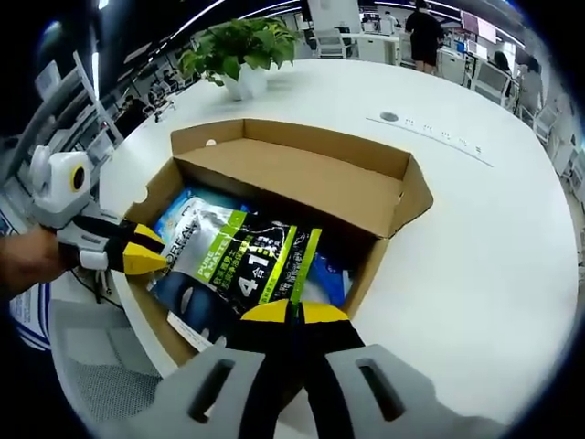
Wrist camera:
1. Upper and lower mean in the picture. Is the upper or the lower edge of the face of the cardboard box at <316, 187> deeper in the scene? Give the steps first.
Normal (right, down, forward): x=0.09, y=-0.83, z=-0.55
Result: upper
